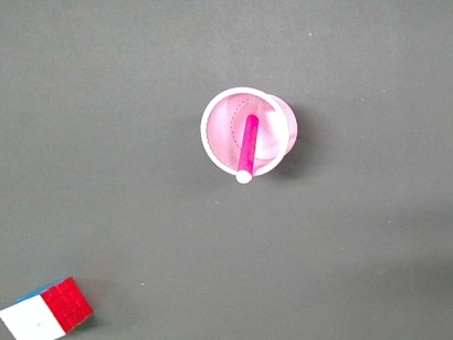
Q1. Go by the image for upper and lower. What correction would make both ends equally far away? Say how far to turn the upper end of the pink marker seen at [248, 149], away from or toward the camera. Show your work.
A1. Ends: upper [253, 114]; lower [242, 183]
Axis, lower to upper (right, down, forward): x=0.14, y=-0.70, z=0.70
Result: Turn it 48° toward the camera.

